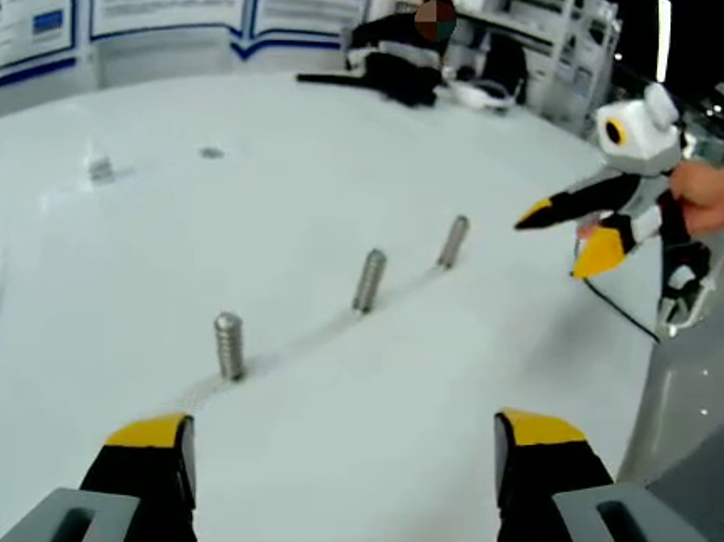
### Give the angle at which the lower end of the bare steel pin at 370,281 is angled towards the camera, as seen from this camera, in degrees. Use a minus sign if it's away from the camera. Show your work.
Ends: lower 360,313; upper 379,249
Axis, upper to lower (right, down, forward): [-0.21, 0.76, 0.62]
Result: -40

